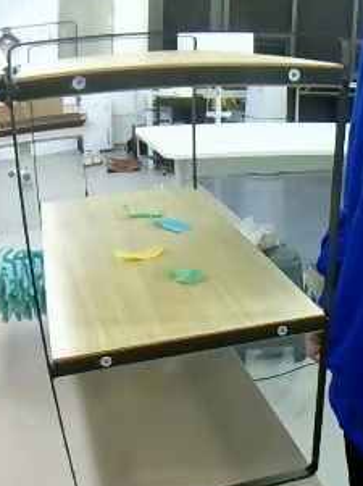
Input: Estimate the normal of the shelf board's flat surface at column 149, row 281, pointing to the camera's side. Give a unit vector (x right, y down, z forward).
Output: (-0.04, -0.94, -0.34)
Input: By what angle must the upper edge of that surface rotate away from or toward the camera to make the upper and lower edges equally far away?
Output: Turn it toward the camera by 66°.
